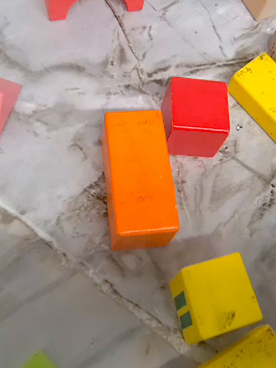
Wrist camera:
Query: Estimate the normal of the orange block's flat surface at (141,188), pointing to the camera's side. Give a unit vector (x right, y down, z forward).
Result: (0.17, -0.32, -0.93)
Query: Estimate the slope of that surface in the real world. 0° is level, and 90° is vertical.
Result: 2 deg.
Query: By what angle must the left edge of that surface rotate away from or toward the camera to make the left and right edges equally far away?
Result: Turn it 11 deg away from the camera.
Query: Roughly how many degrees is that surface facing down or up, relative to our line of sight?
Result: 18 deg up.
